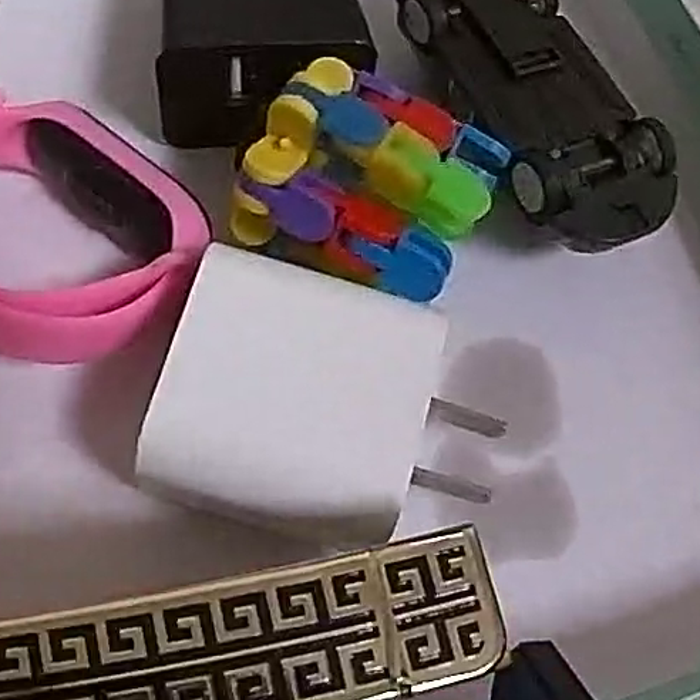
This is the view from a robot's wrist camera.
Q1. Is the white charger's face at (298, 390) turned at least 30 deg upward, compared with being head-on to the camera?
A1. nope

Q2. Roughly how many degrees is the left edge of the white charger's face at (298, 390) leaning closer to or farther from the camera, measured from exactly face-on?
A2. 6 deg closer

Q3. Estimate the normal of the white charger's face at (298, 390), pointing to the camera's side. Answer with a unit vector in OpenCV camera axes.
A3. (0.15, -0.34, -0.93)

